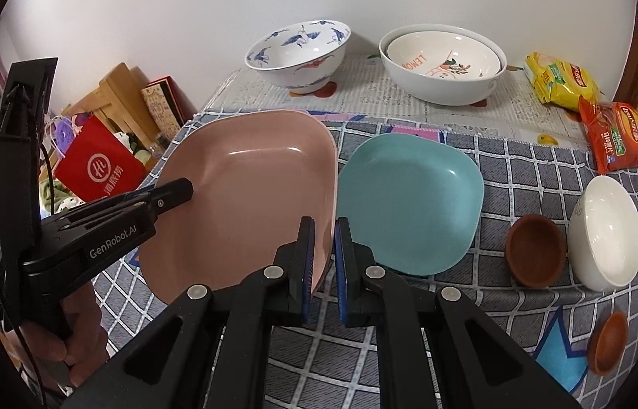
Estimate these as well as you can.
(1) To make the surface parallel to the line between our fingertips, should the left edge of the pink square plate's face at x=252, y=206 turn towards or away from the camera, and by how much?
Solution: turn it 14° towards the camera
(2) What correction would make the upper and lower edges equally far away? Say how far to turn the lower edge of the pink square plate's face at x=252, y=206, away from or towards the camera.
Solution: turn it 26° away from the camera
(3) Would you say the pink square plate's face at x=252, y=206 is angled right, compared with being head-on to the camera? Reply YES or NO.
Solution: NO
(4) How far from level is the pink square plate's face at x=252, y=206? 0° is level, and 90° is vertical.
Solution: 6°
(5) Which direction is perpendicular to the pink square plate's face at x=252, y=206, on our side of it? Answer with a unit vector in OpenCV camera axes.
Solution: x=-0.25, y=-0.39, z=-0.89
